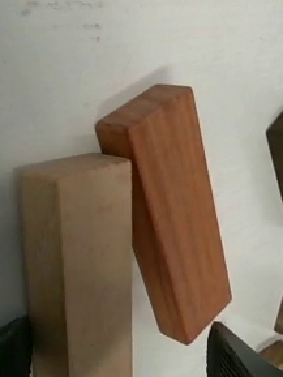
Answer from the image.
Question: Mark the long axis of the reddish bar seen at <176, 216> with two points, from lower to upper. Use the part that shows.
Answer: <199, 342> and <152, 86>

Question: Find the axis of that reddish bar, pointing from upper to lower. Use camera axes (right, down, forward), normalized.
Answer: x=0.20, y=0.87, z=0.44

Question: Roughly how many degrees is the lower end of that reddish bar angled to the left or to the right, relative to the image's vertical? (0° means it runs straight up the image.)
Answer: Right by 10 degrees.

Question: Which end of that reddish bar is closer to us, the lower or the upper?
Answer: Upper.

